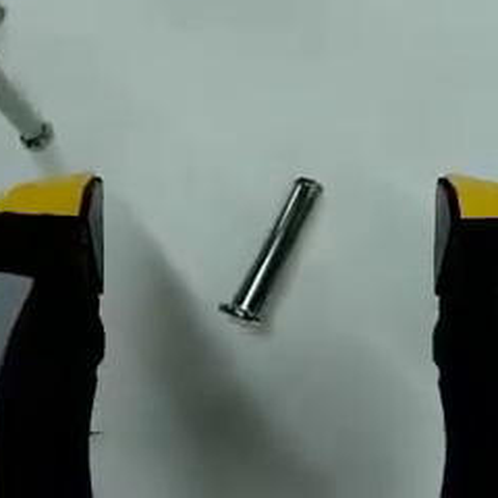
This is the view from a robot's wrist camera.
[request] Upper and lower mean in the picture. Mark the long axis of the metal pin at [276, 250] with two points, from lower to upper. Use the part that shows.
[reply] [239, 318] and [310, 179]
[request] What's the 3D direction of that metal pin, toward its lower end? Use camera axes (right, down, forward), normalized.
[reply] [-0.44, 0.88, -0.19]
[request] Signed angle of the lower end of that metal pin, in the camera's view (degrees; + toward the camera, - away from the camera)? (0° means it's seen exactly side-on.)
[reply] 13
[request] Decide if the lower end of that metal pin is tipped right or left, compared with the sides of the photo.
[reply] left
